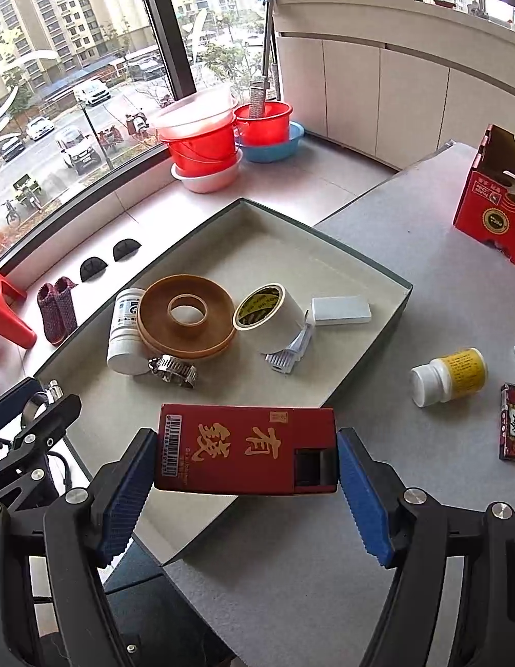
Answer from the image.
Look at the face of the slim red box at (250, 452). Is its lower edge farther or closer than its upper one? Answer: Closer.
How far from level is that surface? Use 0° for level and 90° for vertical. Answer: 9°.
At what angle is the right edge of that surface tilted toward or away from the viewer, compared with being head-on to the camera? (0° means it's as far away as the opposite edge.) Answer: 1° away from the viewer.
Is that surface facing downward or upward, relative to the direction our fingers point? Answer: Upward.
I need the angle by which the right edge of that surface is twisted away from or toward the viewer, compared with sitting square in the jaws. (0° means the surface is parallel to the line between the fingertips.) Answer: 0°.
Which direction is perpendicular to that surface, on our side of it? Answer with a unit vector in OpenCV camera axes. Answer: (0.03, -0.54, -0.84)
